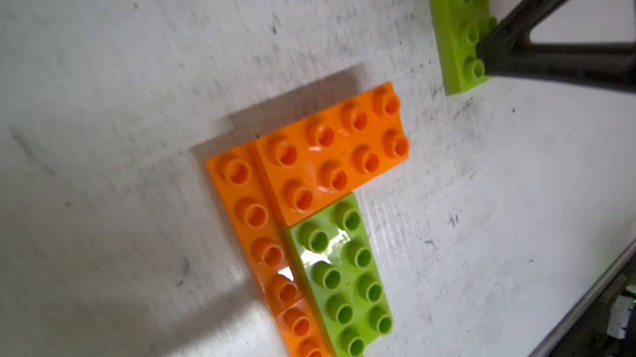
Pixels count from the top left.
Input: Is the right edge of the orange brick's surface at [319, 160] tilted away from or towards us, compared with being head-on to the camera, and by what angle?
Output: 31 degrees away from us.
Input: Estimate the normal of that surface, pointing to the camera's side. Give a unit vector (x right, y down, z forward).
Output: x=0.50, y=0.06, z=-0.86
